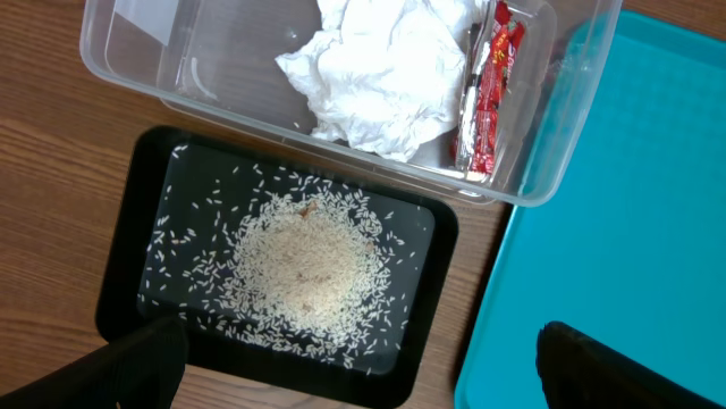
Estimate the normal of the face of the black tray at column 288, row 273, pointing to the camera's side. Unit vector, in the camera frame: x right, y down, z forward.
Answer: (0.03, 0.07, -1.00)
